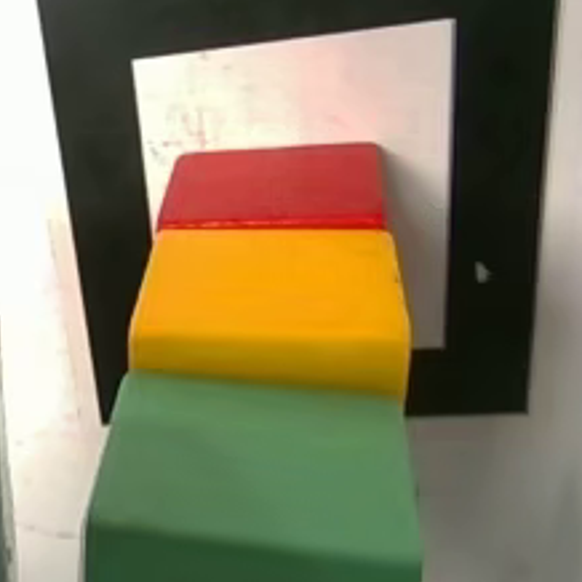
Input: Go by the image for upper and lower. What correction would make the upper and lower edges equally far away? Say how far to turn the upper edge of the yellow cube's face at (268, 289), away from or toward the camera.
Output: Turn it 63° toward the camera
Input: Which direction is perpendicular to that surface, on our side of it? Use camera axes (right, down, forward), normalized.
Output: (0.01, -0.89, -0.46)
